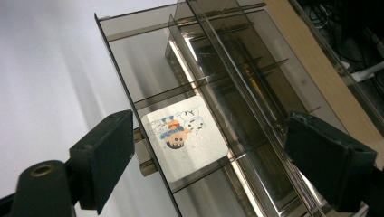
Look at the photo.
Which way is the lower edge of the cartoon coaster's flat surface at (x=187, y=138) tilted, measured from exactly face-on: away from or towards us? Towards
